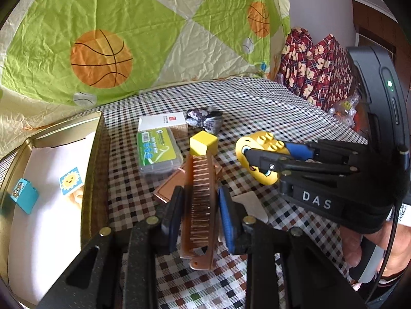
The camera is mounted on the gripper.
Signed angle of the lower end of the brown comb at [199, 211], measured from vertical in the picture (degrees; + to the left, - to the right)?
3
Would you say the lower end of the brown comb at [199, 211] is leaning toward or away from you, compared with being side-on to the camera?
Toward
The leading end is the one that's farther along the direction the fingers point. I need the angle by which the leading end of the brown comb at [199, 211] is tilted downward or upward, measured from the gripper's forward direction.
38 degrees up
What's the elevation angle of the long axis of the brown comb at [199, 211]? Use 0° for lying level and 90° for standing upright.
13 degrees
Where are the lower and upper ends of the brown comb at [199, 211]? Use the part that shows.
[196, 269] and [202, 152]
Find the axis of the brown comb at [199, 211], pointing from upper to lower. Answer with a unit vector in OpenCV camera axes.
x=-0.03, y=0.82, z=-0.57
